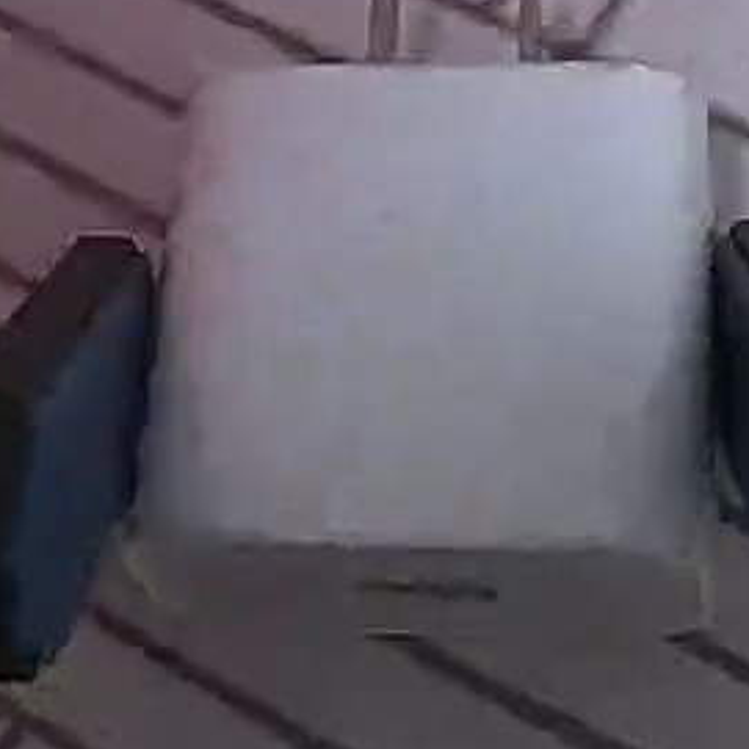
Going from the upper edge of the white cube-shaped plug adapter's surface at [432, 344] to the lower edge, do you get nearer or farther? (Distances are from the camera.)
nearer
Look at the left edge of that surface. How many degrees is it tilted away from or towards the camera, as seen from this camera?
away from the camera by 4 degrees
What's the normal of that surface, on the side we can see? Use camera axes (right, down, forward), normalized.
(-0.09, -0.33, -0.94)
